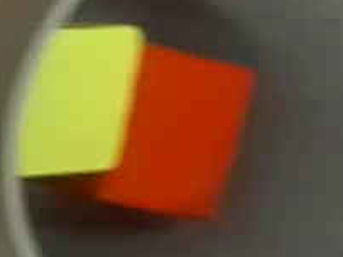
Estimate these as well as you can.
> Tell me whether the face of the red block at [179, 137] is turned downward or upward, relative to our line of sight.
downward
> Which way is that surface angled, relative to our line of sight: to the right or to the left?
to the right
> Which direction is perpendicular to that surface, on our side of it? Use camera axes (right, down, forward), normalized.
(0.66, 0.24, -0.71)
